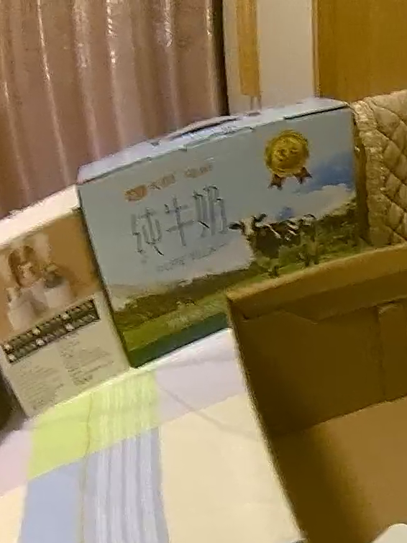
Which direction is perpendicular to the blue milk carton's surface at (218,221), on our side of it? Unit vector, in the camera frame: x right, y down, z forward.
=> [0.21, 0.32, -0.92]
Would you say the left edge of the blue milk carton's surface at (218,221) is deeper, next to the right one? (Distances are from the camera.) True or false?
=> False.
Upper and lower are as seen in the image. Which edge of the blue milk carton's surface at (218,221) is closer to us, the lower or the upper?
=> Upper.
